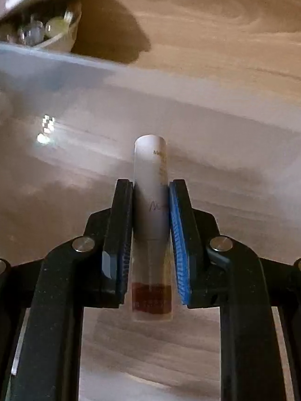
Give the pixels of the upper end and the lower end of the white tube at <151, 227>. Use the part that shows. <149, 134> and <152, 318>
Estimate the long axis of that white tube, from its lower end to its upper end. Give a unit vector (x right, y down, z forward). x=-0.02, y=-0.95, z=0.31
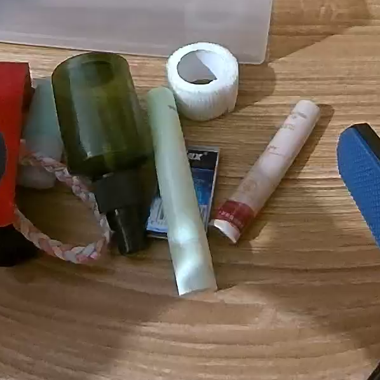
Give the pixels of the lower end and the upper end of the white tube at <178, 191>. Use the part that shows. <199, 293> and <158, 87>
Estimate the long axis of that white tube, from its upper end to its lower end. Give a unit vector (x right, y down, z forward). x=0.19, y=0.88, z=-0.43
